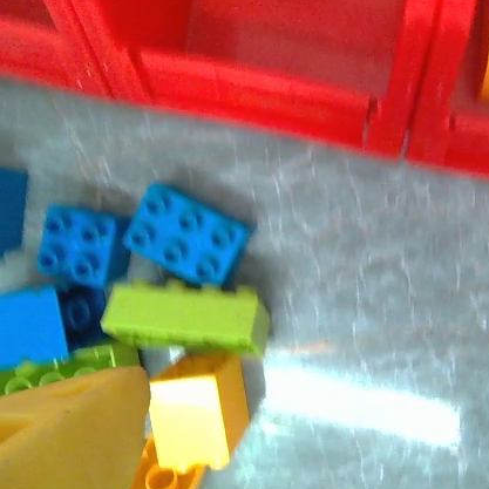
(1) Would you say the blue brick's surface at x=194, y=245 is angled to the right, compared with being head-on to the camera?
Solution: no
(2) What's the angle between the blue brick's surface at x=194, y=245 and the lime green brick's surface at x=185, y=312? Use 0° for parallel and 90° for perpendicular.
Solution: 32°
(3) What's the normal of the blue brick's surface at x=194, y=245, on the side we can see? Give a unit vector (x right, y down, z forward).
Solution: [-0.29, 0.12, -0.95]
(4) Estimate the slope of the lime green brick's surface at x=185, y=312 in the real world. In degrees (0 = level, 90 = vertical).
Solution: 33°
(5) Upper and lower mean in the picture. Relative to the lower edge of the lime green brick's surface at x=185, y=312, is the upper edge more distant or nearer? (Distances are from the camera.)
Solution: more distant
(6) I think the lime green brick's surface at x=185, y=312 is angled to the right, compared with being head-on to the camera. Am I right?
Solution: no
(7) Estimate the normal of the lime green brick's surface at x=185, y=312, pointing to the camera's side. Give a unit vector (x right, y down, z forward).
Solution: [-0.22, -0.42, -0.88]
